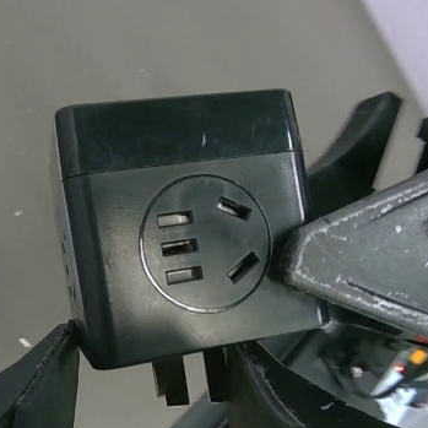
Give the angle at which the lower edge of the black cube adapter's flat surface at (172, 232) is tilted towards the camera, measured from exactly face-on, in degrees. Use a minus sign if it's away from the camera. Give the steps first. Normal (right, down, forward): [0.28, -0.14, -0.95]
Result: 6
